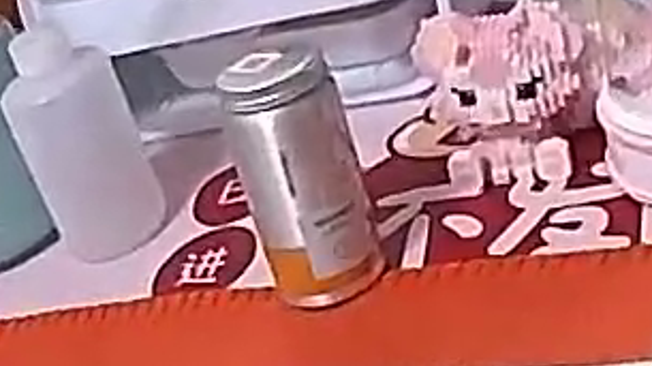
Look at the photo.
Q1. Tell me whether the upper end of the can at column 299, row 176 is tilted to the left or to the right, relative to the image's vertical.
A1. left

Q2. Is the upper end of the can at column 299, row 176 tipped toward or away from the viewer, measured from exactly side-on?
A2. toward

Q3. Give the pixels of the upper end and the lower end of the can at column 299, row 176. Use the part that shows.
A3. column 260, row 49 and column 340, row 303

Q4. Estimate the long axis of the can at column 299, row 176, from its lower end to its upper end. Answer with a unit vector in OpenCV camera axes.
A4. (-0.29, -0.88, -0.37)

